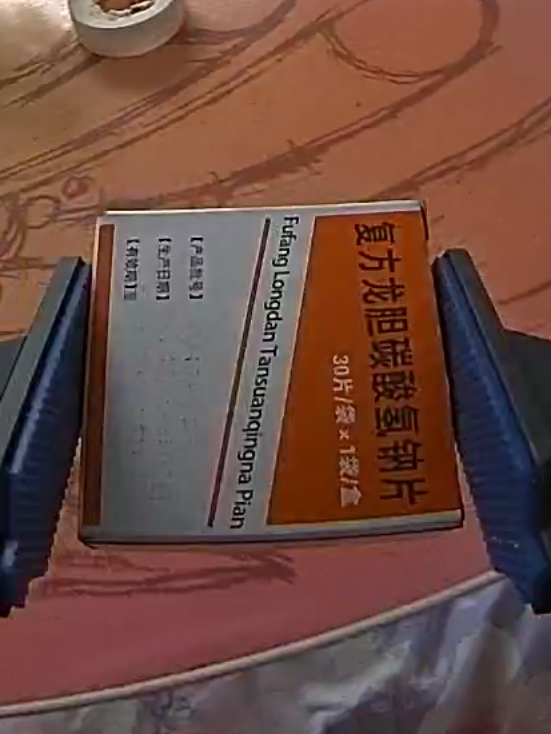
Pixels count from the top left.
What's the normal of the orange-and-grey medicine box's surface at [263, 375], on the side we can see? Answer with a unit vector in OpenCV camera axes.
(-0.03, -0.27, -0.96)
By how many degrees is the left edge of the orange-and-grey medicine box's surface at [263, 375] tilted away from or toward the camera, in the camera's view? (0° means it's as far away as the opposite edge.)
3 deg away
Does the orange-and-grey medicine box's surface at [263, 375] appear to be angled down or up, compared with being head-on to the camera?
Up
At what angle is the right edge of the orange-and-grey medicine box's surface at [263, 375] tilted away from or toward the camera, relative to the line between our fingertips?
2 deg toward
